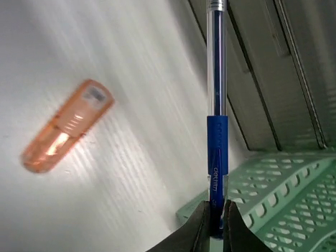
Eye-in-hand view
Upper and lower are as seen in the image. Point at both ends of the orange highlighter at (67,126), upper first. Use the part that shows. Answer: (103,85) and (30,170)
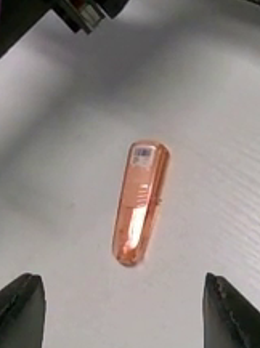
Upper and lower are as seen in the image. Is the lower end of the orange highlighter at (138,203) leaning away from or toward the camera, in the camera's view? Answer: Toward the camera.
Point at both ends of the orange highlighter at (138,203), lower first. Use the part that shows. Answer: (125,265) and (151,140)
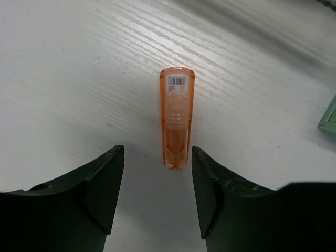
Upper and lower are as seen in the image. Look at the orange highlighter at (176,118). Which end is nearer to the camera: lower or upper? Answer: The upper end.
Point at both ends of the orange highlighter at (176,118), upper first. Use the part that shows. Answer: (177,66) and (175,169)
